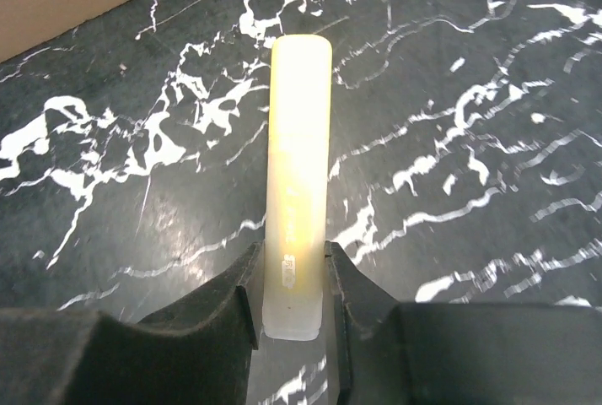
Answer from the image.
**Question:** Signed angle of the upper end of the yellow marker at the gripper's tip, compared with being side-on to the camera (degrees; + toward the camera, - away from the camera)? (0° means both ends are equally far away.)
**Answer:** 2

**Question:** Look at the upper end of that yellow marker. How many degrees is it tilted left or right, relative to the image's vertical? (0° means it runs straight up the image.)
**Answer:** 2 deg right

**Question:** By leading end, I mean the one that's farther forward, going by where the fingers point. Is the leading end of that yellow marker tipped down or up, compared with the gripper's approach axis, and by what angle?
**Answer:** 44 deg up

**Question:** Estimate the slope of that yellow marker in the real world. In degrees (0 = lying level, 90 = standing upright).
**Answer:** 0 deg

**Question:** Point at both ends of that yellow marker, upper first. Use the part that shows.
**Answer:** [300, 34] and [292, 340]

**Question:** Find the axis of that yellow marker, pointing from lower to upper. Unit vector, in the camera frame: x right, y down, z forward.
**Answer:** (0.03, -1.00, -0.06)

